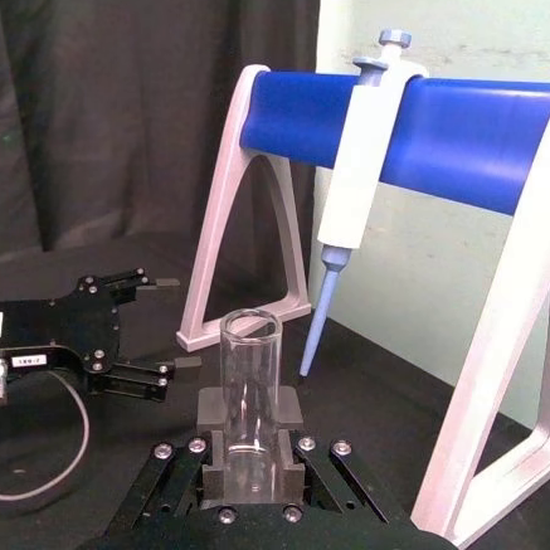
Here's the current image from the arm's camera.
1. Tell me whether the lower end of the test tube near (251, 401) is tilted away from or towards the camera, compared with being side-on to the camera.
away
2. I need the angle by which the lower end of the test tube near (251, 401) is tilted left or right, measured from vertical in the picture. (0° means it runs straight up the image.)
right by 2°
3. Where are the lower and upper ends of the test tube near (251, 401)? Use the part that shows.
(254, 503) and (248, 310)
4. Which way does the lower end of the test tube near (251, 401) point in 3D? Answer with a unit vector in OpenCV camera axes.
(0.02, 0.96, 0.27)
